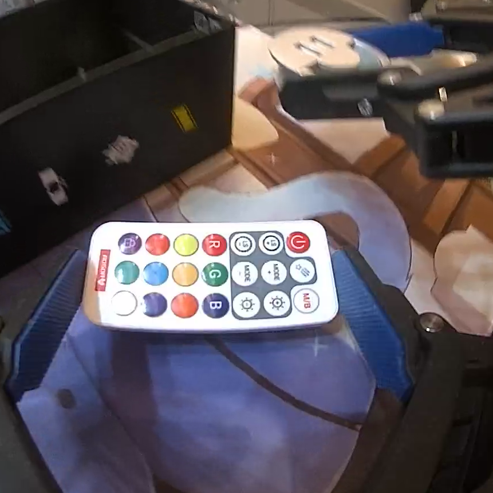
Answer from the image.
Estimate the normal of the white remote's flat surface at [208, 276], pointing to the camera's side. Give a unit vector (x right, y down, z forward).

(0.11, -0.39, -0.91)

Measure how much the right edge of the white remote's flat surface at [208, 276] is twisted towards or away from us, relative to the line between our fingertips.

away by 1 degree

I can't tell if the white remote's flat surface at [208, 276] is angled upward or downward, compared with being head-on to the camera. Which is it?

up

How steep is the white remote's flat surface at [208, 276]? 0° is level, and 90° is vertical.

8 degrees

